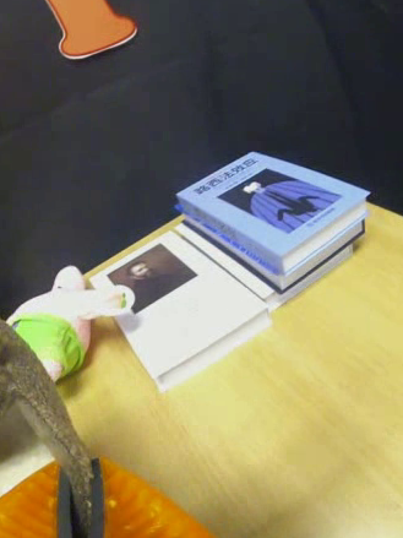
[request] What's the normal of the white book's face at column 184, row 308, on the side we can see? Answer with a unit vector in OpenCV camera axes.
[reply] (-0.27, -0.75, -0.61)
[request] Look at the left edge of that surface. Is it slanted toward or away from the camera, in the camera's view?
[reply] Away.
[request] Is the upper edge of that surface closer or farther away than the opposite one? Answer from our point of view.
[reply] Farther away.
